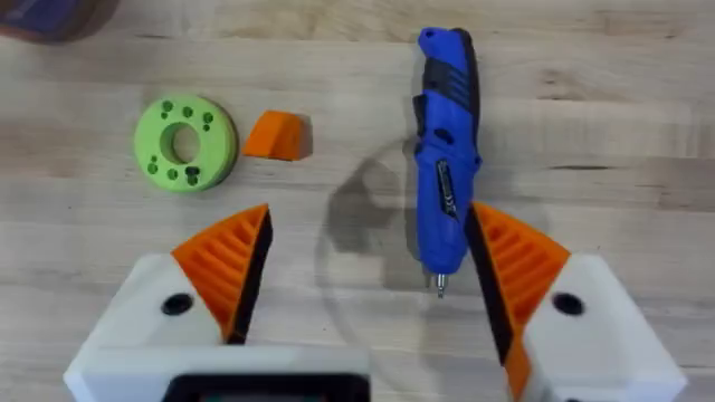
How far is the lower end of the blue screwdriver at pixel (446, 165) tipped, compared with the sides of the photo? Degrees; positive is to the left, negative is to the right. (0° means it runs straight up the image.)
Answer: 3
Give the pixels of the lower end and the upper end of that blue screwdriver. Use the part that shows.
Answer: (439, 297) and (453, 26)
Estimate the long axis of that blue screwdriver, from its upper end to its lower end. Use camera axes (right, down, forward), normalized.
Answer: x=-0.05, y=1.00, z=0.02
